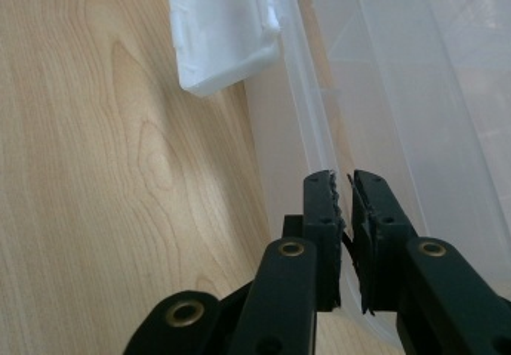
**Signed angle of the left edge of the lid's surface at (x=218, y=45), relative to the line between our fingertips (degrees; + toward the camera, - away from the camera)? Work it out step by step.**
Normal (right, down, forward): (-0.40, -0.02, -0.91)
Line between the fingertips: (0.99, 0.01, -0.17)
Result: -14

